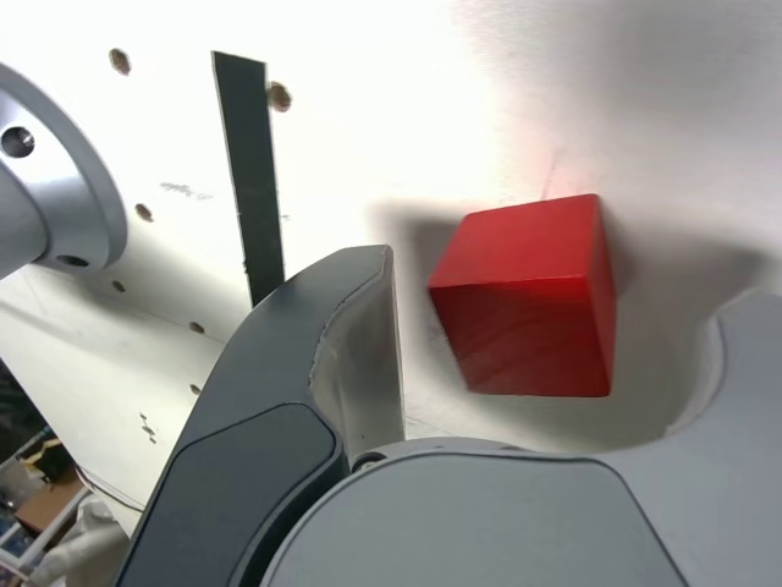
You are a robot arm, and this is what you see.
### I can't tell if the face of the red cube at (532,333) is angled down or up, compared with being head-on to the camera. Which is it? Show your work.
Normal (right, down, forward): (-0.31, 0.52, -0.80)
Result: Down.

